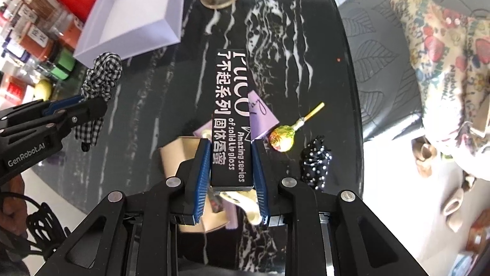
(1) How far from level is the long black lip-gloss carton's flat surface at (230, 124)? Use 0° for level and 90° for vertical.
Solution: 16°.
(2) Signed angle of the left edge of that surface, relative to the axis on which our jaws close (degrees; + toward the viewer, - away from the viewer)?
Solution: -1
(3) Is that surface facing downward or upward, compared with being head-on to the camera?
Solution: Up.
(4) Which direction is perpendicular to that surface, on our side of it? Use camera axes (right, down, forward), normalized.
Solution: [0.04, -0.38, -0.93]
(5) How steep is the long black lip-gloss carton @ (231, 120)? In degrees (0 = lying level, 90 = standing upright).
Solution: 12°.
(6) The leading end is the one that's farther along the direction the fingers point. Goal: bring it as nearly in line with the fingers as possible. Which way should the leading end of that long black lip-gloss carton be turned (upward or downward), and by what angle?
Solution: Turn it down by 40°.
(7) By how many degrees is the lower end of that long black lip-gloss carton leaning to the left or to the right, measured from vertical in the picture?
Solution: 0°.
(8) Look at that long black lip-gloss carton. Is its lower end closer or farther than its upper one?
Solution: Closer.
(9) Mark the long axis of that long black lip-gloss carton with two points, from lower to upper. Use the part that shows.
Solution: (231, 191) and (230, 49)
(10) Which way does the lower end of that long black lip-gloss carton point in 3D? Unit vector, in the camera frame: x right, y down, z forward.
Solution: [0.04, 0.93, -0.38]
